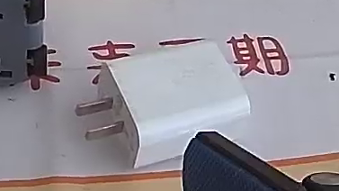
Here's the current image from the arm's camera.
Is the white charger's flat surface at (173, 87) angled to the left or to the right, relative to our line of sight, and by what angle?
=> 14 degrees to the right
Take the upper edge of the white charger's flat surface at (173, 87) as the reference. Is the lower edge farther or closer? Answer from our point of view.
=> closer
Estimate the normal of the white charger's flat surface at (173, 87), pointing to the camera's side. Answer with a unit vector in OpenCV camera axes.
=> [0.19, -0.63, -0.76]
